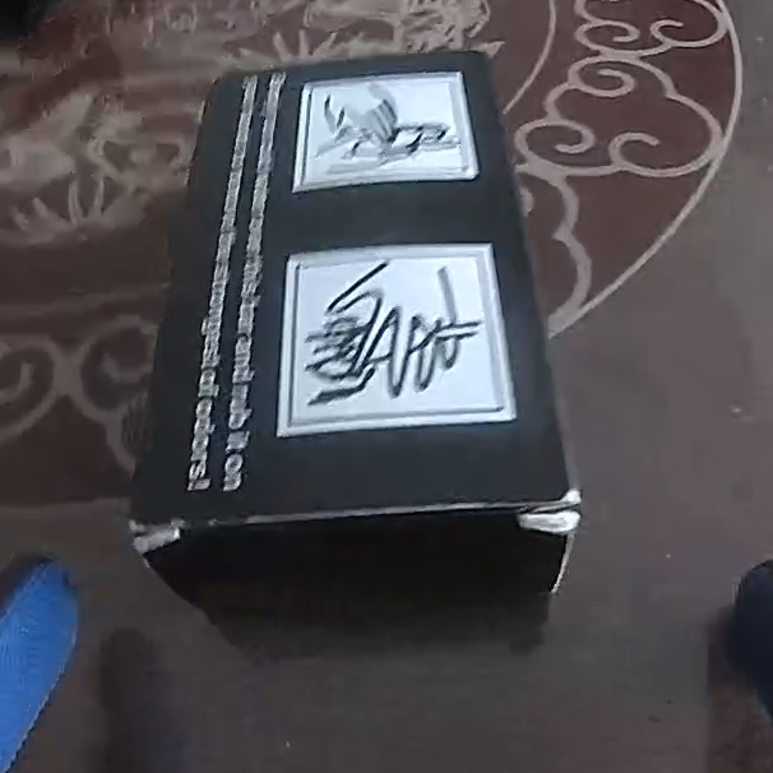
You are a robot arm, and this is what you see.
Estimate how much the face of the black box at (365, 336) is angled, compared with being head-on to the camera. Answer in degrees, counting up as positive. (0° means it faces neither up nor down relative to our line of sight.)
38
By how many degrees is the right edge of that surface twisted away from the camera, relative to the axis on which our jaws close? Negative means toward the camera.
-4
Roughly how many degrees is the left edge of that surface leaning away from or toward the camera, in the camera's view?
7 degrees away from the camera
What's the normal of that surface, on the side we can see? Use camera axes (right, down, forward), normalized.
[-0.08, -0.56, -0.83]
